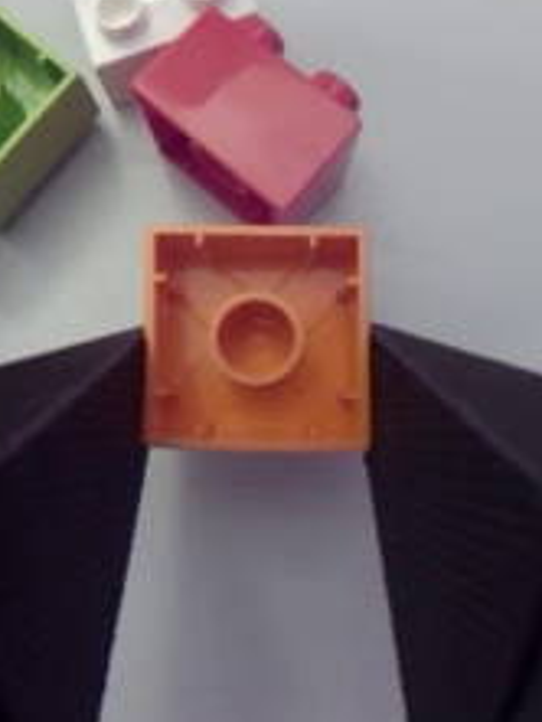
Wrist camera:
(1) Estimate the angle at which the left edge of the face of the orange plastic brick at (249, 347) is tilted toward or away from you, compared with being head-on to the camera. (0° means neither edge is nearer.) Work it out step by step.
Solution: Normal (right, down, forward): (0.00, 0.05, -1.00)
Result: away from me by 2 degrees
